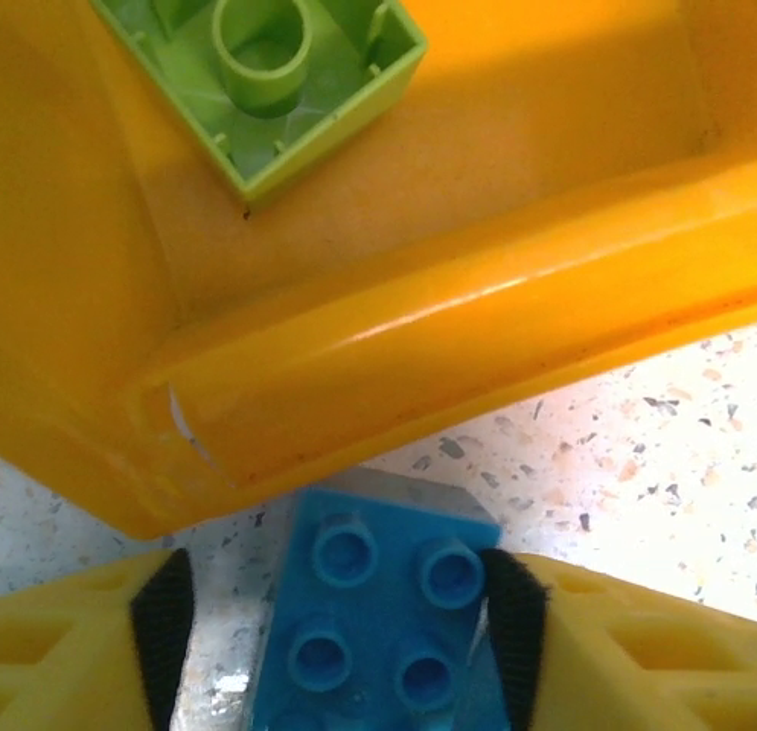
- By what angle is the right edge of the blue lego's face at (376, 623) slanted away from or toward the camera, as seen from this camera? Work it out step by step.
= Normal (right, down, forward): [0.09, 0.05, -0.99]
Result: away from the camera by 5°
